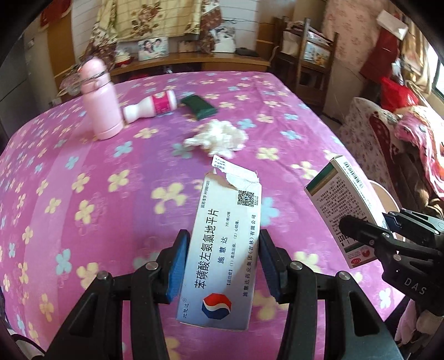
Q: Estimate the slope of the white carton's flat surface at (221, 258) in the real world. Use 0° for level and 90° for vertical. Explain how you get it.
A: Normal (right, down, forward): x=0.10, y=-0.55, z=-0.83
Up: x=0.07, y=-0.63, z=-0.77
Result: 6 degrees
